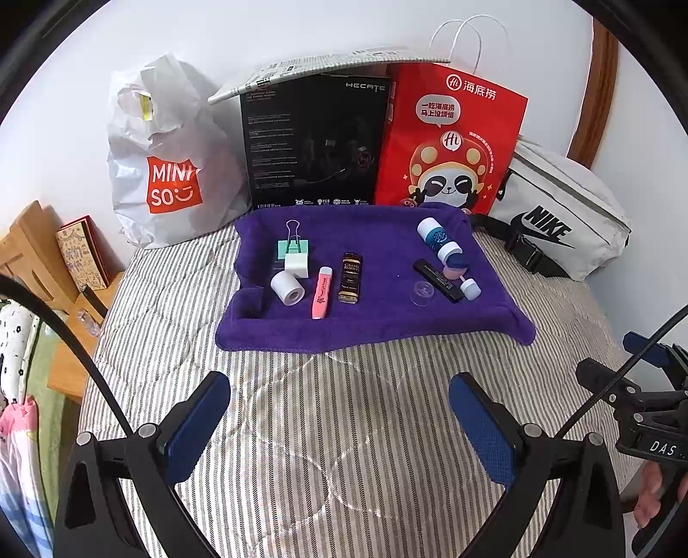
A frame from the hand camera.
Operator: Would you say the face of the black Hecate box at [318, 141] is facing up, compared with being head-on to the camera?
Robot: no
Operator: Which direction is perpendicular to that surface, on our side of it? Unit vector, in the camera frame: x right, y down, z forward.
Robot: x=0.12, y=0.73, z=-0.67
